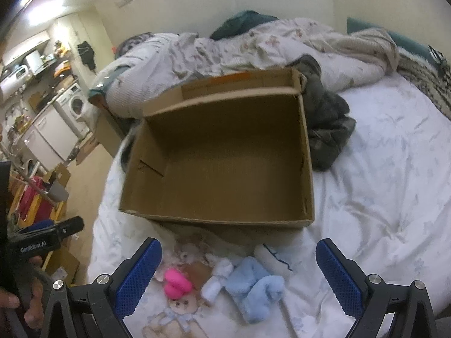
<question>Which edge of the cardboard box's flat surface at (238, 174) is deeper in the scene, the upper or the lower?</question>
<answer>upper</answer>
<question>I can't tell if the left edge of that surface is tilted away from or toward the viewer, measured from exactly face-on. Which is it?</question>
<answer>away</answer>
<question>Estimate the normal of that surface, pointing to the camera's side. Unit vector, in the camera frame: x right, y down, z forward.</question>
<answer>[-0.30, -0.42, -0.86]</answer>
